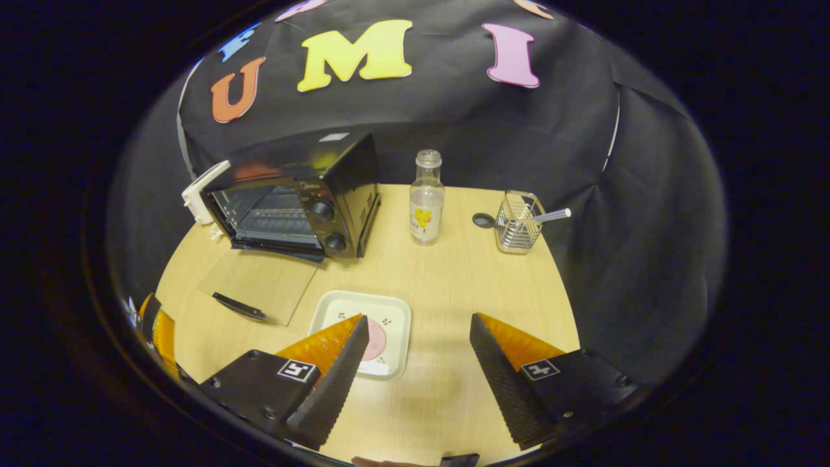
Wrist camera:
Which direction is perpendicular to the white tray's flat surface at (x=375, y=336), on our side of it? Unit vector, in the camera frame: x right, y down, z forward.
(-0.02, -0.70, -0.71)
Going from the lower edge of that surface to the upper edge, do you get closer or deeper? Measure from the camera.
Deeper
